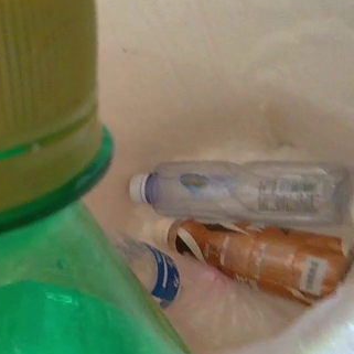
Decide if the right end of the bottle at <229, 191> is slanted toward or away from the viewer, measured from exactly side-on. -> Toward
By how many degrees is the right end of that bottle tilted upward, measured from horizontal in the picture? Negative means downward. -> -3
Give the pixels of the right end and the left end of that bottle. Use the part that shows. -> <351, 198> and <130, 186>
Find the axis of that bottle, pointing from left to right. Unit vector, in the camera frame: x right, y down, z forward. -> [0.89, 0.05, -0.44]
